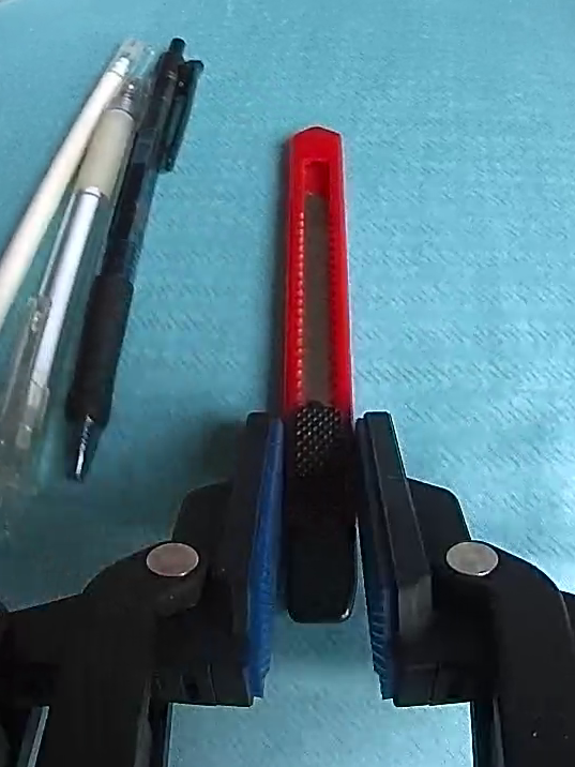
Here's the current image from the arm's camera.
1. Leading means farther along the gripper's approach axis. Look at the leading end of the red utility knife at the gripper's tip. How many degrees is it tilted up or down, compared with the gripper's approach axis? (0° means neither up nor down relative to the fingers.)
Up by 37°
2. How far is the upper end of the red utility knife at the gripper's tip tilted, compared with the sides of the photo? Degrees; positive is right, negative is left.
-1
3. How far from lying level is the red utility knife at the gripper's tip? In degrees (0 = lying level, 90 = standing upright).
2°
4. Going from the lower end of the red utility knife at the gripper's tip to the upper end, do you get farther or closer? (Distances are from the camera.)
Farther
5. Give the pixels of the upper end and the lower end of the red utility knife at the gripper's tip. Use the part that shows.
(x=315, y=127) and (x=321, y=622)
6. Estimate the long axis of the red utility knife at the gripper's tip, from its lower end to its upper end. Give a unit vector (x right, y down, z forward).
[0.02, -0.89, 0.46]
